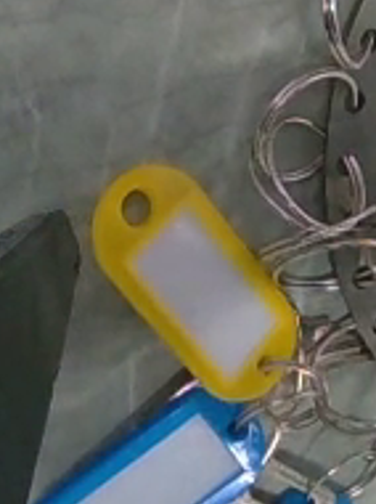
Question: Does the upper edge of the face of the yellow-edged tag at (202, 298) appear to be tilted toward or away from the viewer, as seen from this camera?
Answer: Toward the viewer

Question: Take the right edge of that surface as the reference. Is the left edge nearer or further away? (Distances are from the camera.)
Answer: Nearer

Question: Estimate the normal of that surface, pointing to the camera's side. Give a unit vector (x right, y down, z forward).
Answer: x=0.37, y=0.21, z=-0.90

